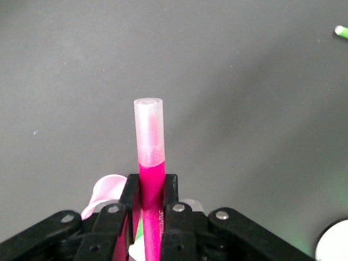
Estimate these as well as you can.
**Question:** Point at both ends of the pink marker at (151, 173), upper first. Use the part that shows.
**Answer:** (148, 98) and (155, 260)

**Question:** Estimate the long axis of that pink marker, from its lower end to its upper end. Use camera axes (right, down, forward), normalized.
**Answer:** x=-0.02, y=-0.97, z=-0.25

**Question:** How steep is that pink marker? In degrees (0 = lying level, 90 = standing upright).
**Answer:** 1 deg.

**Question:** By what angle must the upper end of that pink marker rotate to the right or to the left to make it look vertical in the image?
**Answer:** Turn it 2 deg right.

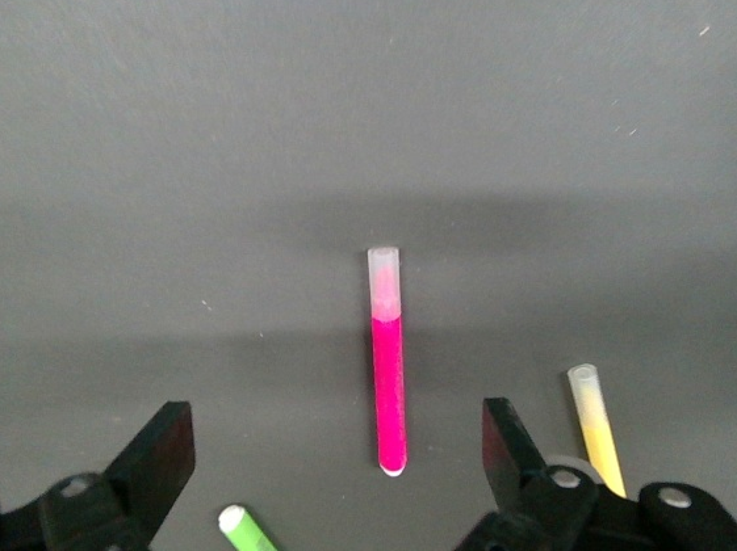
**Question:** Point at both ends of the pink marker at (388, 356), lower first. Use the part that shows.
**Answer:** (392, 475) and (384, 247)

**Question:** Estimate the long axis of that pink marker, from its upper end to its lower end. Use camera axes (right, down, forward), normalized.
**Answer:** x=0.04, y=0.94, z=0.32

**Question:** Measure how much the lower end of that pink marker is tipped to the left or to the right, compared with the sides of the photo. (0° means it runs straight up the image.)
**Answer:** 2 deg right.

